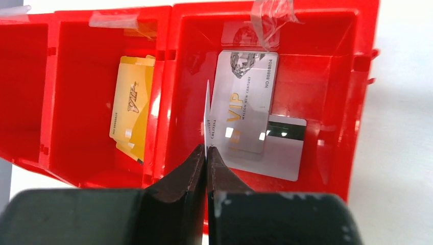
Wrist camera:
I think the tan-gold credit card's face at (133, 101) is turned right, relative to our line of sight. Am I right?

No.

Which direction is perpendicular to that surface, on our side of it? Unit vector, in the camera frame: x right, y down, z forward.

[-0.36, 0.01, -0.93]

